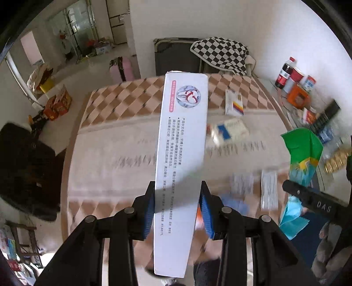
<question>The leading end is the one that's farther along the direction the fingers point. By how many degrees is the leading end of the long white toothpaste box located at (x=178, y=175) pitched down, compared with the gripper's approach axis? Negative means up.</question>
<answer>-73</answer>
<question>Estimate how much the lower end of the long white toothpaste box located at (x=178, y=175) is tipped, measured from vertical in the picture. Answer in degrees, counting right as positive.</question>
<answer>-6</answer>
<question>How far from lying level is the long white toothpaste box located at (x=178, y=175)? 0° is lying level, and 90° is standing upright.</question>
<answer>25 deg</answer>
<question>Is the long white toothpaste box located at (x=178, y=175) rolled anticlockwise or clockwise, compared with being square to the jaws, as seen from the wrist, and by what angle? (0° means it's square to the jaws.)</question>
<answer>5 deg clockwise</answer>
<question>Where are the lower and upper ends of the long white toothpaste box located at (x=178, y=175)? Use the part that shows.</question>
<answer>(x=167, y=277) and (x=187, y=72)</answer>
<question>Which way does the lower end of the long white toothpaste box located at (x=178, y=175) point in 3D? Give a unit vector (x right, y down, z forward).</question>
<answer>x=-0.09, y=0.99, z=-0.07</answer>
